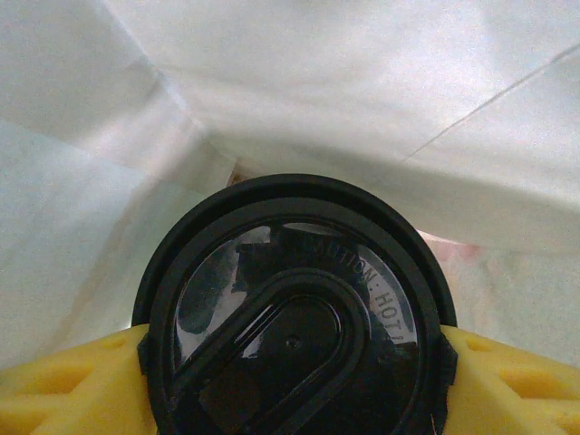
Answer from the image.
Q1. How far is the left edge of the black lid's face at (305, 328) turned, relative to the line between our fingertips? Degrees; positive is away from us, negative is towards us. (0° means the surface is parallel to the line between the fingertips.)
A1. -2

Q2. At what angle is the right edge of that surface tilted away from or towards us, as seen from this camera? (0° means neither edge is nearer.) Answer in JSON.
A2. {"direction": "away", "degrees": 3}

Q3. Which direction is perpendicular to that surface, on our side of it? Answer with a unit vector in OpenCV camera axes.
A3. (0.01, -0.17, -0.99)

